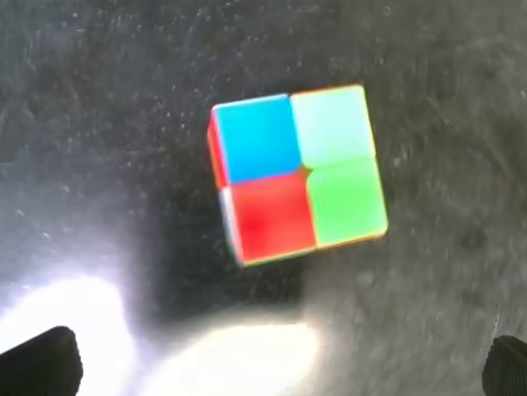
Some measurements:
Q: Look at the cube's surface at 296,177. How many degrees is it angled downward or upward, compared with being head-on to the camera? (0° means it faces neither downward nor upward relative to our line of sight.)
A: 4° up
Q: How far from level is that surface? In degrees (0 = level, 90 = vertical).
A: 1°
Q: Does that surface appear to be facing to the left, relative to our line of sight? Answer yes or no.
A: no
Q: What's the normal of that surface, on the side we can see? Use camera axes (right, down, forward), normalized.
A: x=0.11, y=-0.02, z=-0.99
